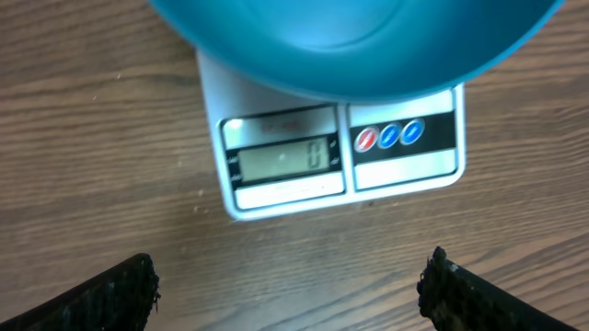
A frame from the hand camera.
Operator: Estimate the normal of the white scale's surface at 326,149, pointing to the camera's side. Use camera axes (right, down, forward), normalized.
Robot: x=0.09, y=0.18, z=-0.98
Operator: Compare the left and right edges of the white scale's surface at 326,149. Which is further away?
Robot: right
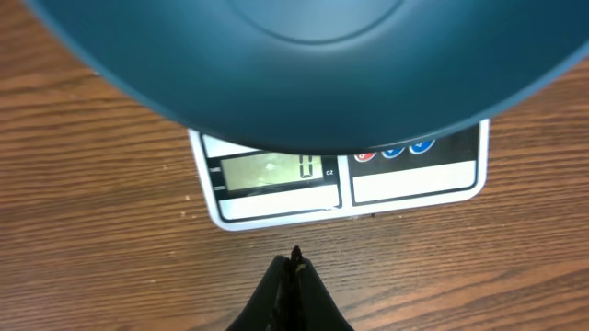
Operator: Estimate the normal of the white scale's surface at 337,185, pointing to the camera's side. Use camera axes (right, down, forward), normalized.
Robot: x=-0.01, y=0.31, z=-0.95
